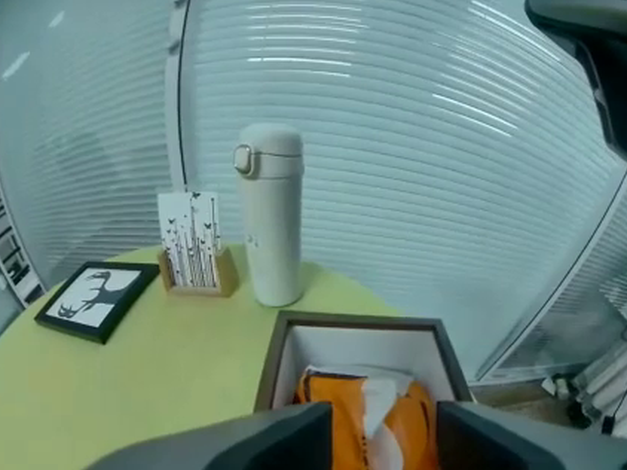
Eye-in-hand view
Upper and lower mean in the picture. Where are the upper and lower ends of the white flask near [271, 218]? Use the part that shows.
[270, 124] and [281, 306]

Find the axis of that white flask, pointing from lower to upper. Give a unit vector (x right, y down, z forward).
[0.03, -0.89, -0.46]

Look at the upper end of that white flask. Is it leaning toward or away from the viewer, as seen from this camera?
toward

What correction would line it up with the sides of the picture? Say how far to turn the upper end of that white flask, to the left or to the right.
turn it right by 3°

